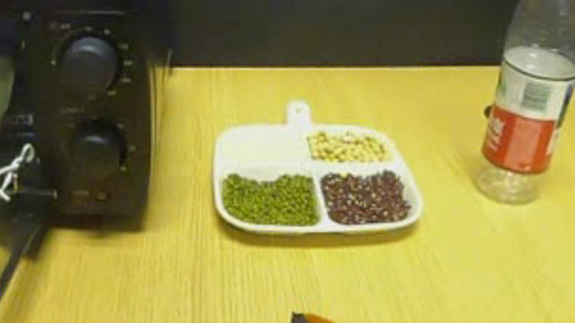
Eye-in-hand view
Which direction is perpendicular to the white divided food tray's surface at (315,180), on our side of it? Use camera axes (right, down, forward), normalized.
x=0.04, y=-0.83, z=-0.56
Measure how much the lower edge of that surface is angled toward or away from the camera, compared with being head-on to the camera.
54° toward
